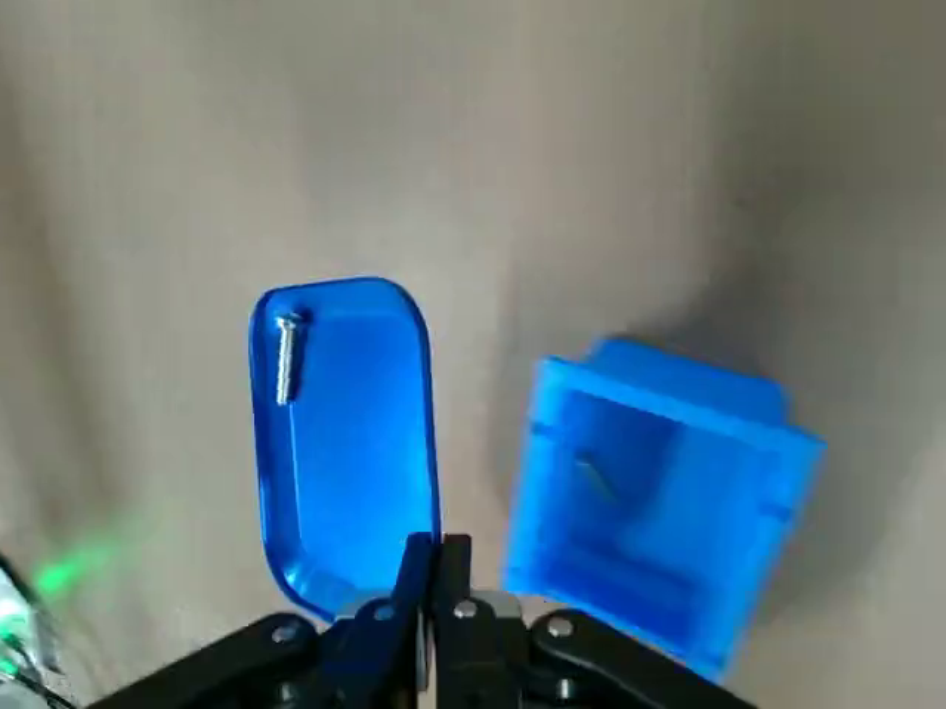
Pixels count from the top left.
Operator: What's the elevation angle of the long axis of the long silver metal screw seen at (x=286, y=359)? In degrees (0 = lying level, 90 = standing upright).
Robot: 7°.
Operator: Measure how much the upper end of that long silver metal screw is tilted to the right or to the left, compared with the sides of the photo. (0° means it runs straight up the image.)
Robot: Right by 4°.
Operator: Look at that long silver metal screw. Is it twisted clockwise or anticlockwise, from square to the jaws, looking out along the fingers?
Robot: Clockwise.
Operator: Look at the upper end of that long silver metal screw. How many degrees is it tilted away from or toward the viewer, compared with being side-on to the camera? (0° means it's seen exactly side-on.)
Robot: Toward by 21°.
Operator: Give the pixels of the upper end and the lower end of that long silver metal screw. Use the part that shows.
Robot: (x=289, y=313) and (x=283, y=405)
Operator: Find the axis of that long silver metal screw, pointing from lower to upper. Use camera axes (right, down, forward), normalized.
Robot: (0.17, -0.94, -0.30)
